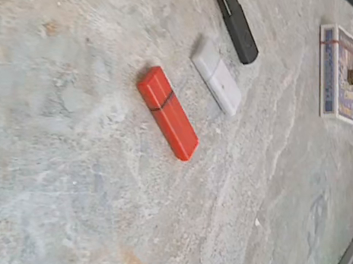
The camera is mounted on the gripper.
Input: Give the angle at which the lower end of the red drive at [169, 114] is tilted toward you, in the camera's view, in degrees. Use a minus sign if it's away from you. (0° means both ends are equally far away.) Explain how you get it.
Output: Ends: lower [192, 157]; upper [146, 71]
Axis, upper to lower (right, down, forward): x=0.43, y=0.73, z=0.52
Result: -30
